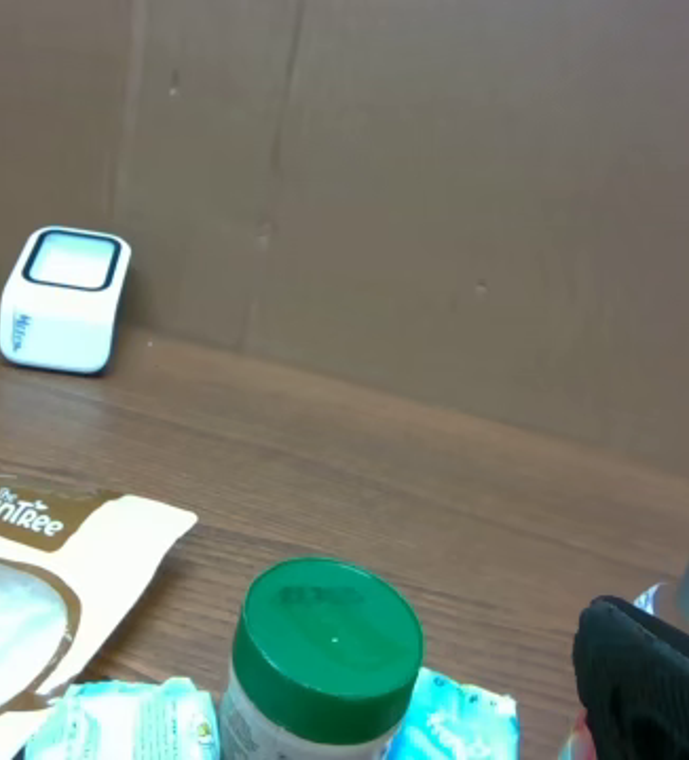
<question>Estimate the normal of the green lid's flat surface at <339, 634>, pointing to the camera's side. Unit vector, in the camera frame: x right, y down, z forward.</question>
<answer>(0.22, -0.87, -0.44)</answer>
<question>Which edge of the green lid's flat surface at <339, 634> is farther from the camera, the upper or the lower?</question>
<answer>the upper edge</answer>
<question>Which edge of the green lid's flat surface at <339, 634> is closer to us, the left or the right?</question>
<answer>the left edge</answer>
